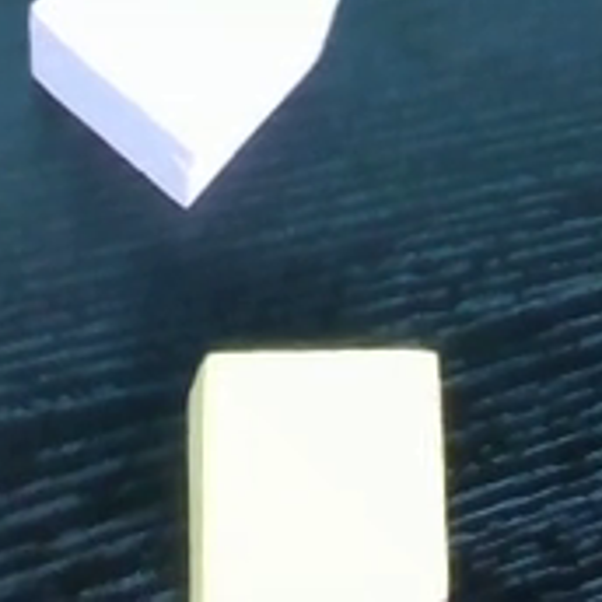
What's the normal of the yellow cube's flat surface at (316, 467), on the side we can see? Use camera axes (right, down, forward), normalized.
(0.07, -0.19, -0.98)
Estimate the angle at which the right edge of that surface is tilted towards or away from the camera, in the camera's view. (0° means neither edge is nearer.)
Away from the camera by 5°.
